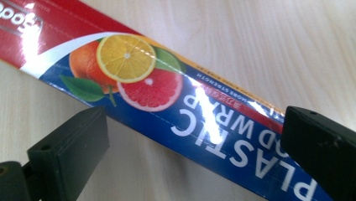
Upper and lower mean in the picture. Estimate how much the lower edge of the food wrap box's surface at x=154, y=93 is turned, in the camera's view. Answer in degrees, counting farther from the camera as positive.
-11
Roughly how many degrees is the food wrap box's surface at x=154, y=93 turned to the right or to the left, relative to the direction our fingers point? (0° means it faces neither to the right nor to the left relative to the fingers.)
Right by 7°
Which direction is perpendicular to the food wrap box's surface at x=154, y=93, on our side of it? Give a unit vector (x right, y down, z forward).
x=0.11, y=-0.15, z=-0.98
